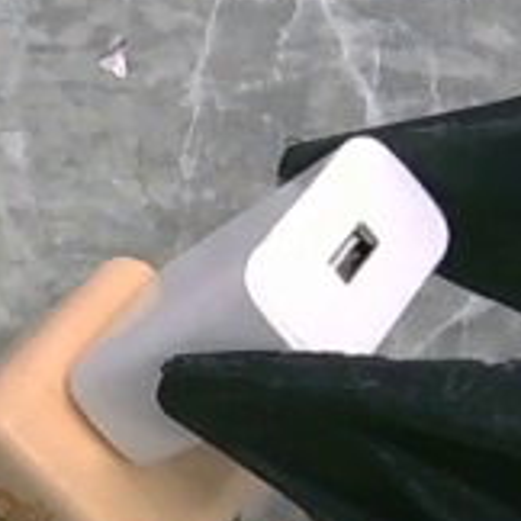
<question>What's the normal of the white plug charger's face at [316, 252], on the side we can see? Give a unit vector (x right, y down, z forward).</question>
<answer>[0.63, -0.32, -0.71]</answer>
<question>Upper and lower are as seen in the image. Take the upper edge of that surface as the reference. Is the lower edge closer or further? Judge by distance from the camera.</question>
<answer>Closer.</answer>
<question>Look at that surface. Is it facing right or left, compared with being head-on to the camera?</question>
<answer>Right.</answer>
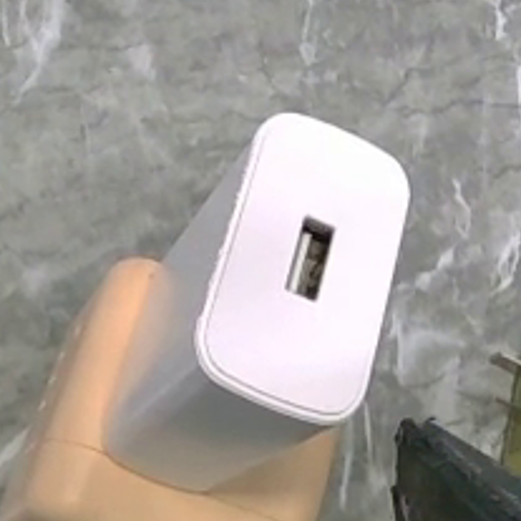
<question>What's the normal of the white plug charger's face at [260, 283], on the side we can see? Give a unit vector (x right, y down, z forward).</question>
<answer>[0.36, -0.38, -0.85]</answer>
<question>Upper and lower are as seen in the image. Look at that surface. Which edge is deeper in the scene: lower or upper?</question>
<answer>Upper.</answer>
